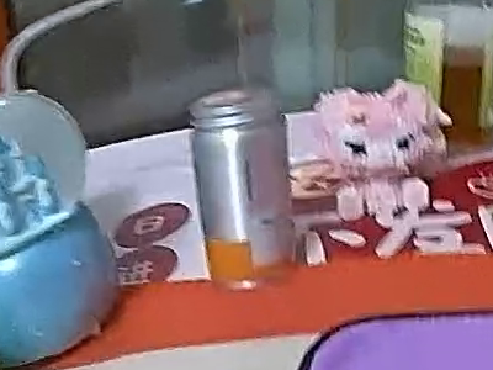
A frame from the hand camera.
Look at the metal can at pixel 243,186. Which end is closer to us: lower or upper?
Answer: Upper.
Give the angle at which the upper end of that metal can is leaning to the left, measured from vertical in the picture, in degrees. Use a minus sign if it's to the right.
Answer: 6
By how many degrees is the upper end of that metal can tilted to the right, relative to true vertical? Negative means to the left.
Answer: 1
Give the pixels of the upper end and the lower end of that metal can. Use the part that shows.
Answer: 234,88 and 254,285
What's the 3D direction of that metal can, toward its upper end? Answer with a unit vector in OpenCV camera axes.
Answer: (-0.13, -0.96, -0.26)
